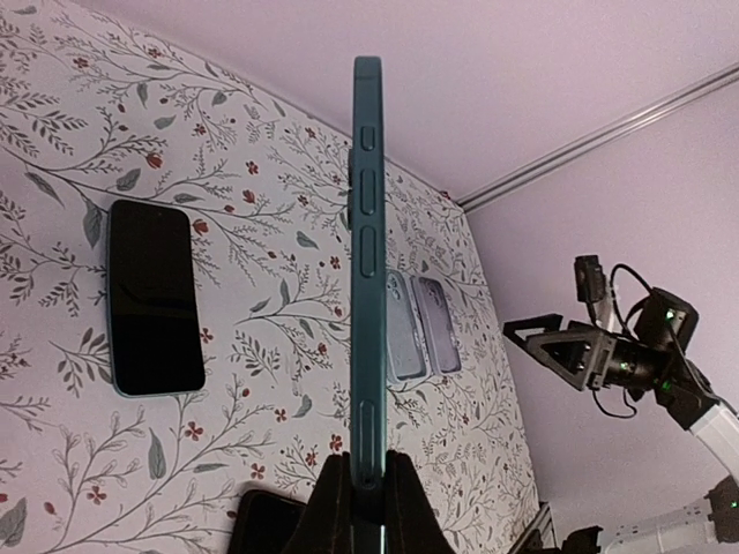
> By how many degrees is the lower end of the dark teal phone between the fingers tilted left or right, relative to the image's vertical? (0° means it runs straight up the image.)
0°
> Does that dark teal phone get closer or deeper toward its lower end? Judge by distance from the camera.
Closer
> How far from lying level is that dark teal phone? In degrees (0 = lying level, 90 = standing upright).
15°
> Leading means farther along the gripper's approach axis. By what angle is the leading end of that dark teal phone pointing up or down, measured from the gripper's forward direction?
Up by 54°
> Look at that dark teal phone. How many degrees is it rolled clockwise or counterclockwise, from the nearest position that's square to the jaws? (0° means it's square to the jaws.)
0°
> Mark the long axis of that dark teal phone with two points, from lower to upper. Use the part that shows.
x=367, y=553 and x=369, y=57
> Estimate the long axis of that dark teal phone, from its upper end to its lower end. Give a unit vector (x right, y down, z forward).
[0.00, 0.98, -0.17]
